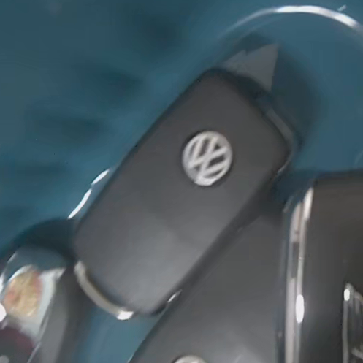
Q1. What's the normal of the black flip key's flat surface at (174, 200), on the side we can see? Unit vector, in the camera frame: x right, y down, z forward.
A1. (-0.42, 0.12, -0.90)

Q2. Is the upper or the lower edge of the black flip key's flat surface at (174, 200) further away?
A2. The lower edge.

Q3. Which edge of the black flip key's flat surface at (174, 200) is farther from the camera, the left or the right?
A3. The left edge.

